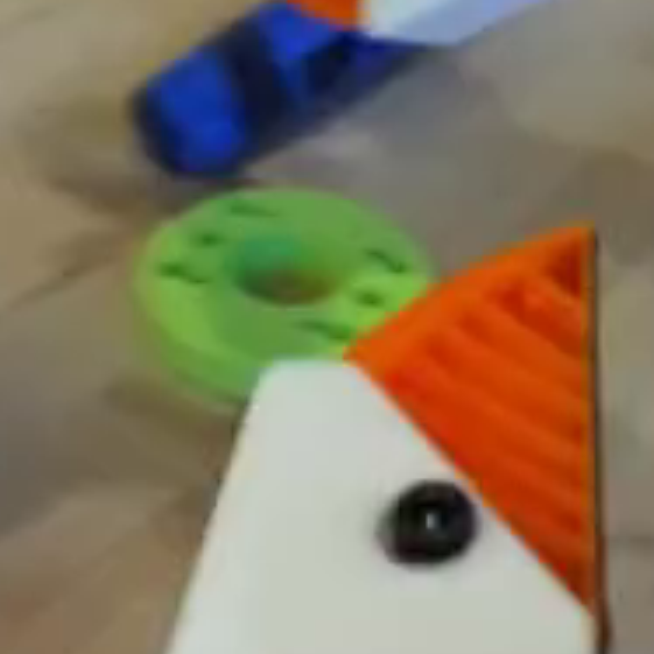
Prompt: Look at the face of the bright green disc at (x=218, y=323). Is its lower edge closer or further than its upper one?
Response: Closer

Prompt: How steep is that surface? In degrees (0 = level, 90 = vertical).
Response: 6°

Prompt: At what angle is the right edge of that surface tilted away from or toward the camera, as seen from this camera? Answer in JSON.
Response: {"direction": "none", "degrees": 0}

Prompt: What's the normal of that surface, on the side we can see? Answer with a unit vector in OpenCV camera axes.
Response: (0.06, -0.67, -0.74)

